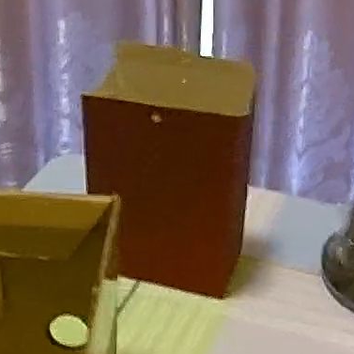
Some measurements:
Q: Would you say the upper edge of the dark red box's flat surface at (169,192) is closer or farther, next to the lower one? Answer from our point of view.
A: closer
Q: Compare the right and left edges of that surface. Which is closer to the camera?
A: the right edge
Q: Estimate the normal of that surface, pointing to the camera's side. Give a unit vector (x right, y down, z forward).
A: (-0.20, 0.46, -0.87)
